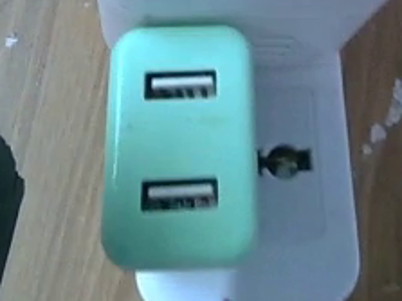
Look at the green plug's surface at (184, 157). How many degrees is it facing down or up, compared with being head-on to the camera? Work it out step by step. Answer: Normal (right, down, forward): x=-0.03, y=-0.12, z=-0.99
Result: 6 degrees up
